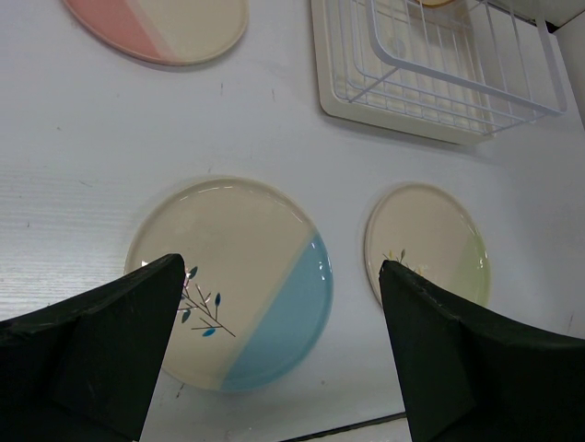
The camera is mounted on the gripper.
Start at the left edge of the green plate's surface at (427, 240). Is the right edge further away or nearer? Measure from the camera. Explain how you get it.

Normal (right, down, forward): [0.41, -0.25, -0.88]
Result: further away

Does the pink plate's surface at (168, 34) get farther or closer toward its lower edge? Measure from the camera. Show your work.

Normal (right, down, forward): [0.42, -0.26, -0.87]
Result: closer

